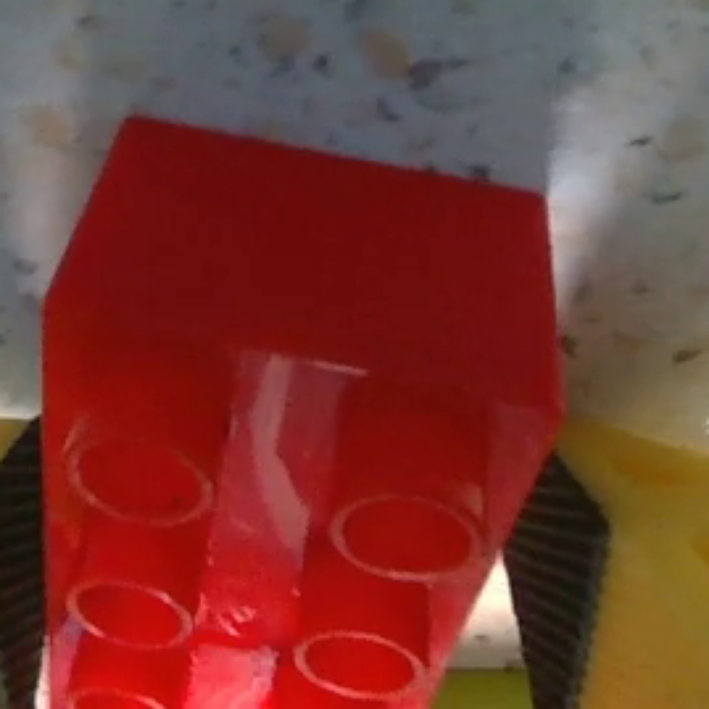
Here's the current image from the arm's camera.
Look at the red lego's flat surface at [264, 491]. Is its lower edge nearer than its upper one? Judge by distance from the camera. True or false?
False
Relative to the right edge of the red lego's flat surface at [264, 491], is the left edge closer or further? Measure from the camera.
Further
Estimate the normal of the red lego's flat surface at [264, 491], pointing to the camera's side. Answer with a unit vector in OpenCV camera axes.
[-0.10, 0.73, -0.68]
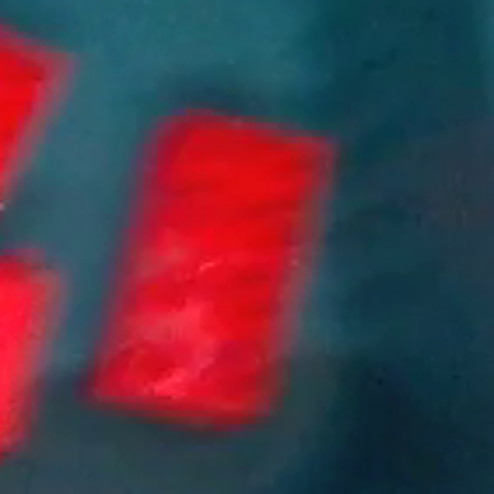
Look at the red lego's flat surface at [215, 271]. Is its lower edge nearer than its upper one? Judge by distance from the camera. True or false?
True
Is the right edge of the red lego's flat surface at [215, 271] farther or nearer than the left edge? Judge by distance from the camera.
Farther
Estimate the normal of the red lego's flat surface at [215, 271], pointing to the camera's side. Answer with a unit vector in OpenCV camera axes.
[0.27, -0.22, -0.94]
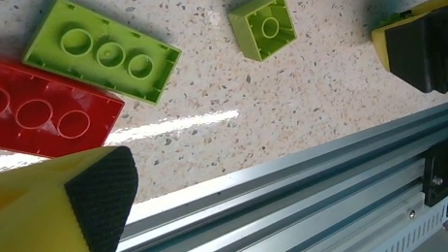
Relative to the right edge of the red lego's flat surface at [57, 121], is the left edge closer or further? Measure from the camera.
Closer
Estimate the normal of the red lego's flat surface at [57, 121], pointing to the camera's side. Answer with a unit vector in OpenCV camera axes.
[0.49, 0.28, -0.82]
